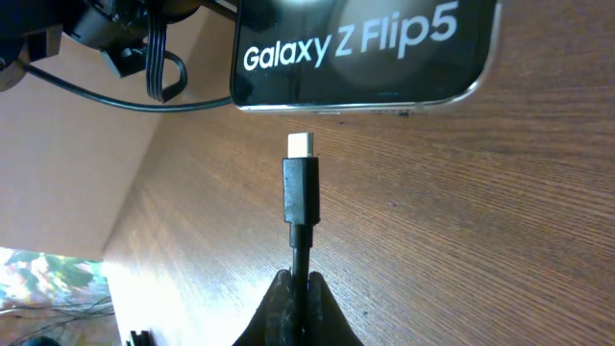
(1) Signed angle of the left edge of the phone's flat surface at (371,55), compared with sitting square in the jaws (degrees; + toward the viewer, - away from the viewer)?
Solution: -38
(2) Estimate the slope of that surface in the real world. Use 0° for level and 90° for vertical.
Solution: 20°.
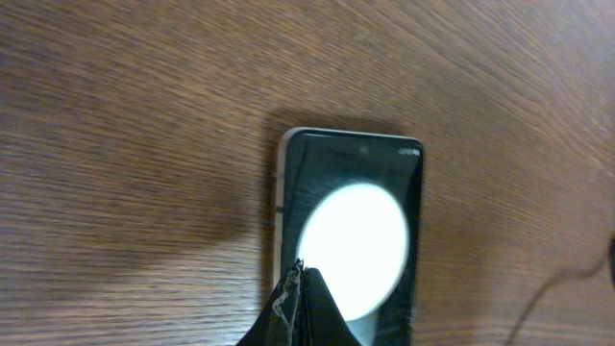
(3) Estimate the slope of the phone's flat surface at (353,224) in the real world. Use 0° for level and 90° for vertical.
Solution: 4°.
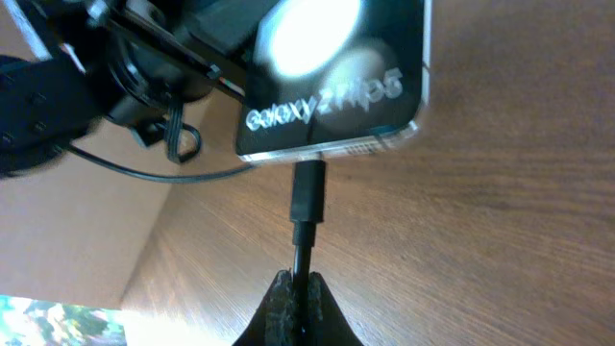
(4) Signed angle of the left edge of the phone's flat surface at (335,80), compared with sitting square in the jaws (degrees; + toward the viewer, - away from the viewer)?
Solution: -38
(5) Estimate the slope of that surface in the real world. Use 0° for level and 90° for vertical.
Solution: 14°.
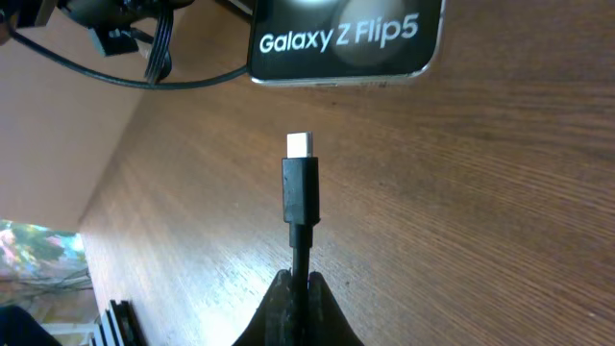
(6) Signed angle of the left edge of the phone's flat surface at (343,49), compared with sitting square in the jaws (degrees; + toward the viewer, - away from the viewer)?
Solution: -30
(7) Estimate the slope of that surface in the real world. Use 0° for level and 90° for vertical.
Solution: 21°.
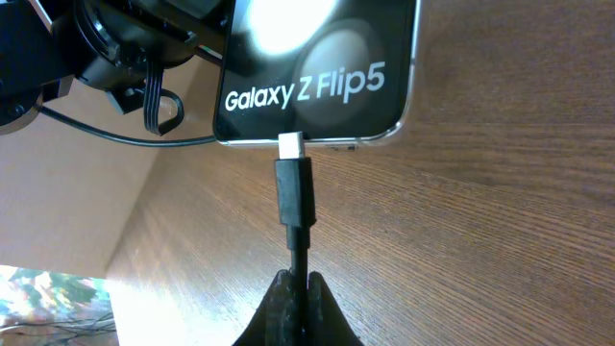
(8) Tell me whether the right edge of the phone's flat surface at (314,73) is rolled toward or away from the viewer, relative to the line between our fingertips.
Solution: Toward.
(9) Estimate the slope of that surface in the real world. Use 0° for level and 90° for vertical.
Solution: 16°.
